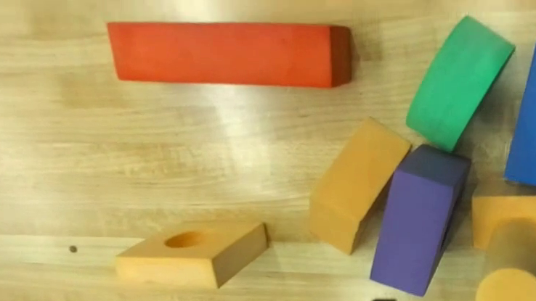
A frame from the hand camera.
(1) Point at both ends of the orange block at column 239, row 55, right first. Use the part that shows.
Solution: column 351, row 56 and column 112, row 54
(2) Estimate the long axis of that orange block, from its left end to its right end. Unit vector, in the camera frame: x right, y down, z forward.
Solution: x=0.89, y=0.00, z=-0.46
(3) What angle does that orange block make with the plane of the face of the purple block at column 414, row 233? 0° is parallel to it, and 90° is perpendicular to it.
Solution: 0 degrees.
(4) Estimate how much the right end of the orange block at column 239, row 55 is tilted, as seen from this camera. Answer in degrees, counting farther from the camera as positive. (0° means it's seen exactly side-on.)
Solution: -30
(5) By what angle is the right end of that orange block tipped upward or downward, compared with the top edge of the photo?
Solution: 0 degrees.
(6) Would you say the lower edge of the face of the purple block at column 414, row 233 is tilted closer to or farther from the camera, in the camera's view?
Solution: Farther.
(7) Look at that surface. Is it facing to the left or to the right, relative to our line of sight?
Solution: Left.
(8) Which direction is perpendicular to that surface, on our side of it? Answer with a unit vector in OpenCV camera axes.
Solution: x=-0.45, y=0.19, z=-0.87
